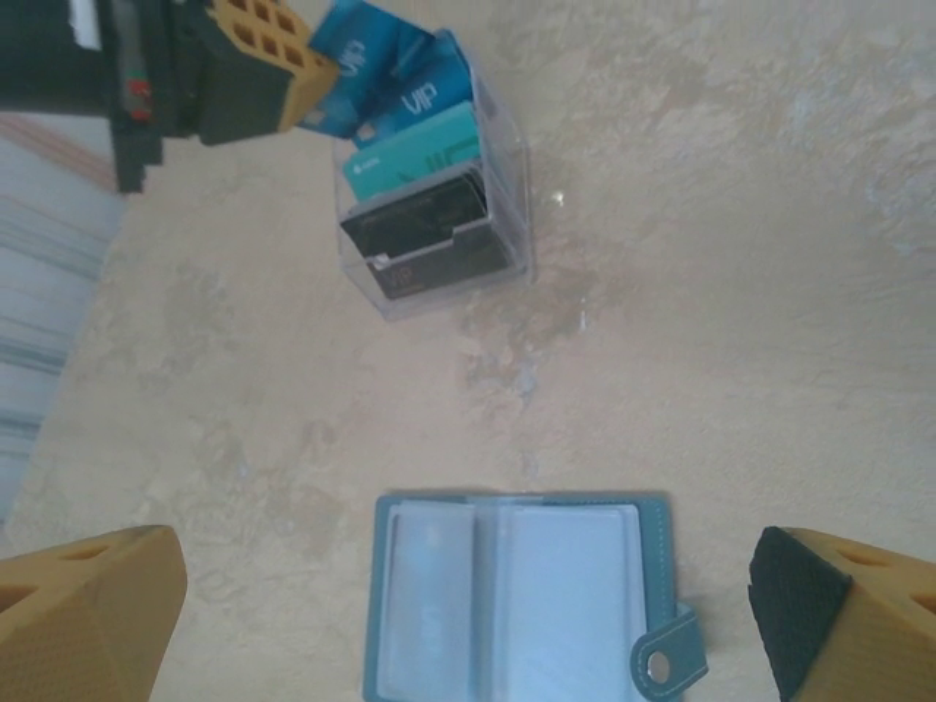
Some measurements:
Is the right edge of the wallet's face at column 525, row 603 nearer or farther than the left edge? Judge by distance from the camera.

nearer

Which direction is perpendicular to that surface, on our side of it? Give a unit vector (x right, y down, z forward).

(-0.51, -0.26, -0.82)

